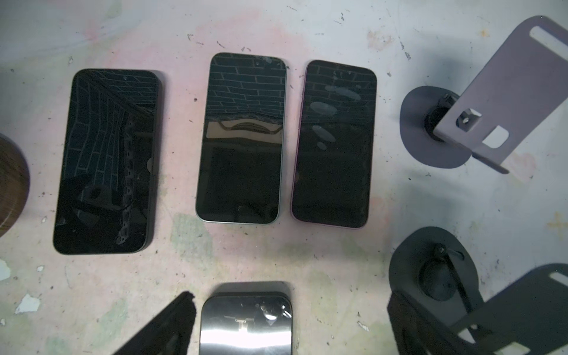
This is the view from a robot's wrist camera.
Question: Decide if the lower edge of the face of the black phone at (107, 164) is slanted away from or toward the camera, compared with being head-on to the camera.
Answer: toward

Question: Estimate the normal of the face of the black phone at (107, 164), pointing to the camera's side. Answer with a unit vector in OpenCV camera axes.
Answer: [0.08, -0.18, -0.98]

